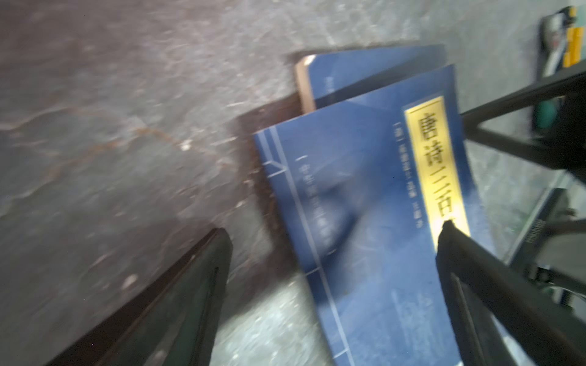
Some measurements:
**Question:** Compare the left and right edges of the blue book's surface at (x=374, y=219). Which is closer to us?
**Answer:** left

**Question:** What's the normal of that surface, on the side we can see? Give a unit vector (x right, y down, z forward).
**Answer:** [0.32, 0.04, -0.95]

